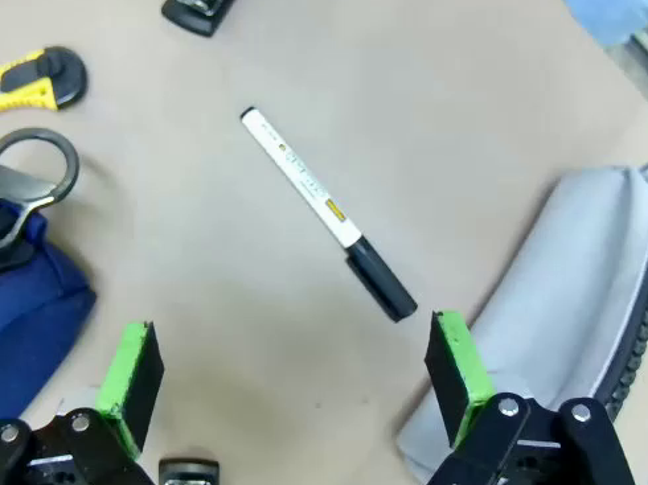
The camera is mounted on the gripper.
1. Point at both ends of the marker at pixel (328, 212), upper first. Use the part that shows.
(247, 109) and (407, 316)
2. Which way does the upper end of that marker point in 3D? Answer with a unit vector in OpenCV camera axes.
[-0.61, -0.79, -0.09]
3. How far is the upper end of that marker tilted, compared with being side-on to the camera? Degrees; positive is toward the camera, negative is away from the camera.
3
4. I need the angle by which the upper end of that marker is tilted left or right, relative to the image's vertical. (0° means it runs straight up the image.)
38° left
